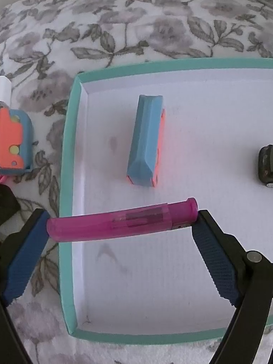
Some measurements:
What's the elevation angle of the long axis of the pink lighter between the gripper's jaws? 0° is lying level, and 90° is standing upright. 3 degrees.
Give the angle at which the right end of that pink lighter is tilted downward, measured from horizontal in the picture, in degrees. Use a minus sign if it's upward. -9
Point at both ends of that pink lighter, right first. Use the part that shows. column 198, row 209 and column 47, row 232
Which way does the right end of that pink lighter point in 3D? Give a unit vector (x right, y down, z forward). x=0.98, y=-0.18, z=-0.03
